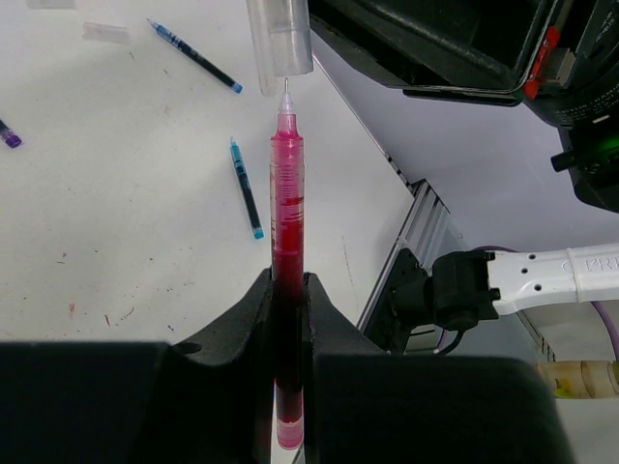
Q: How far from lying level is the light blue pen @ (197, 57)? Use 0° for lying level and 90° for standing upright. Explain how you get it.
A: Ends: right (241, 91); left (147, 20)
Axis, left to right (right, down, forward): x=0.74, y=0.45, z=0.49
Up: x=0.65, y=-0.30, z=-0.70
Result: 1°
